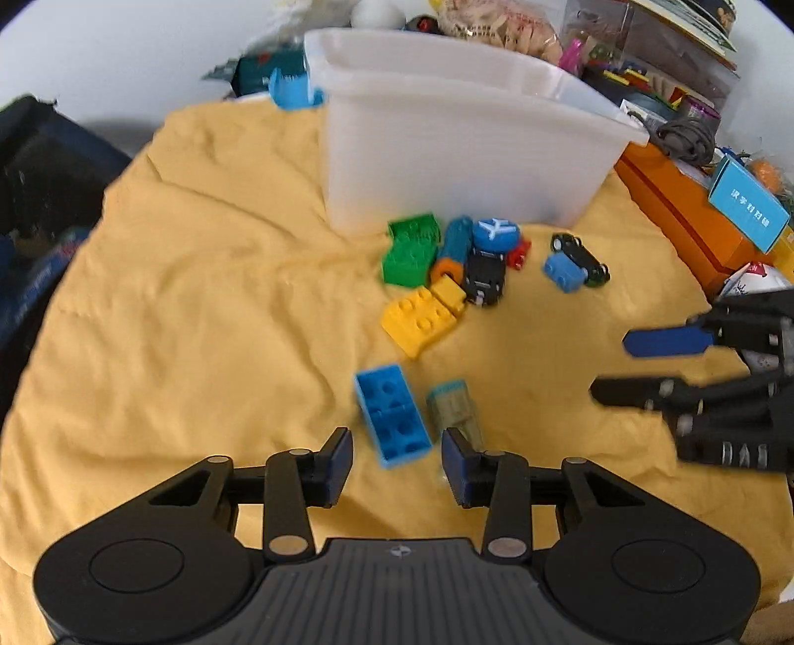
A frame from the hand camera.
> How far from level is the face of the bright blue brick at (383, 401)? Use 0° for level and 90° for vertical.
2 degrees
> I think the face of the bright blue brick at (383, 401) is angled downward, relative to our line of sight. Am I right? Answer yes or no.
No
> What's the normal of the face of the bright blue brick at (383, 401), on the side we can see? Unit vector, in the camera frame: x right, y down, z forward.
[0.16, -0.55, -0.82]
